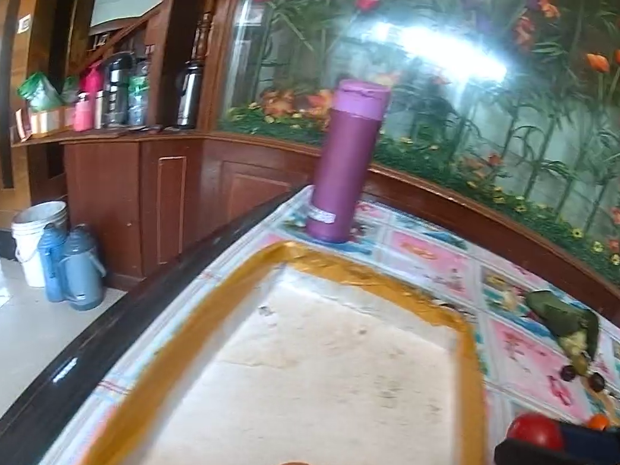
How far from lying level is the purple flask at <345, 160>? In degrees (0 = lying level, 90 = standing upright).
89°
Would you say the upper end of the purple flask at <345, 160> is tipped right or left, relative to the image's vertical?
right
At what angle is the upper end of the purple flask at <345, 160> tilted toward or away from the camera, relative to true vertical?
1° away from the camera
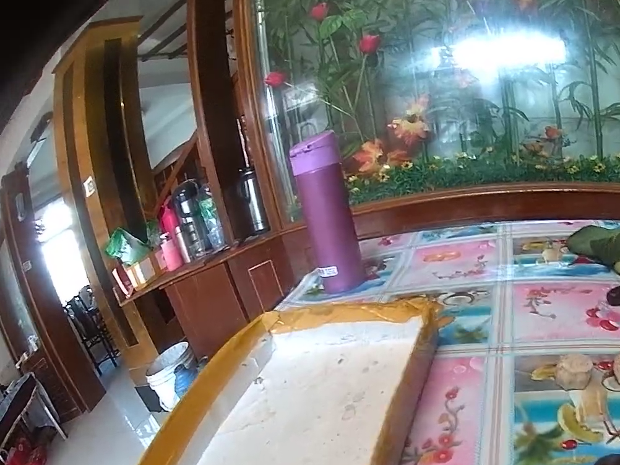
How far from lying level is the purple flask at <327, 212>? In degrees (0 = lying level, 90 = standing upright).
89°
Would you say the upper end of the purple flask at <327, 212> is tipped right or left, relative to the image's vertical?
left
